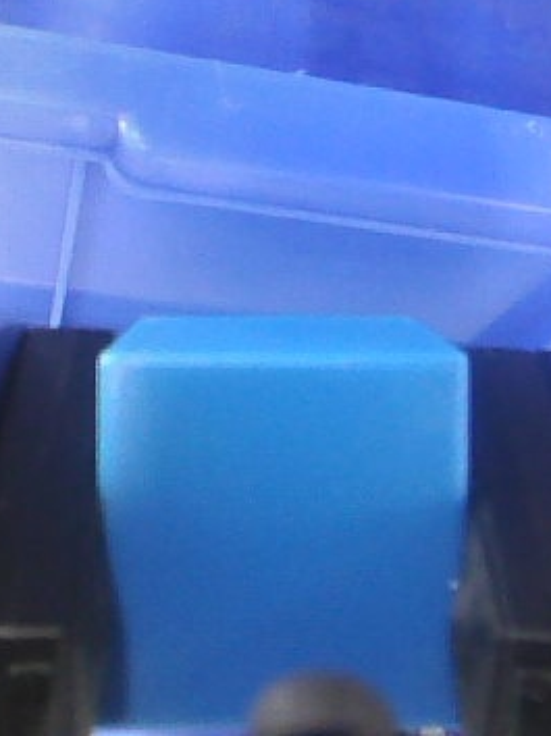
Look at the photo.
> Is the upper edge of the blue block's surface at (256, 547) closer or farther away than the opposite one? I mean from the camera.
Closer.
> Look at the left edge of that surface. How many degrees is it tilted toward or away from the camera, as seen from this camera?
4° toward.
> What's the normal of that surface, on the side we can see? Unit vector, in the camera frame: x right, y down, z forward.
[0.09, 0.20, -0.98]
